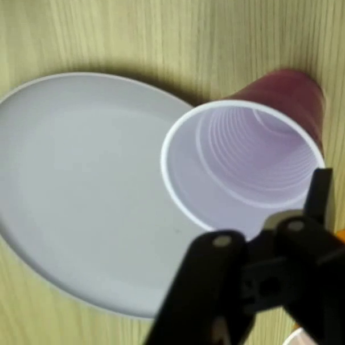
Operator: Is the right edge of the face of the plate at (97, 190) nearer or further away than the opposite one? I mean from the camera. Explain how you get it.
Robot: Normal (right, down, forward): (-0.42, 0.47, -0.78)
Result: Nearer.
